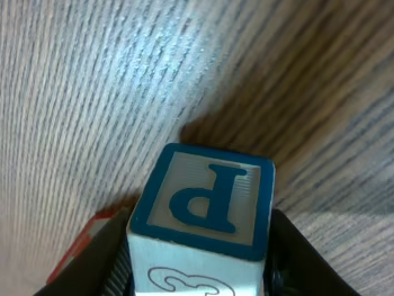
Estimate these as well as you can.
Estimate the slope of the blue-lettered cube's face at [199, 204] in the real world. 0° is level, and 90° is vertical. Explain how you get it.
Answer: Normal (right, down, forward): x=-0.05, y=-0.65, z=-0.76
Up: x=-0.35, y=0.65, z=-0.68
Result: 84 degrees
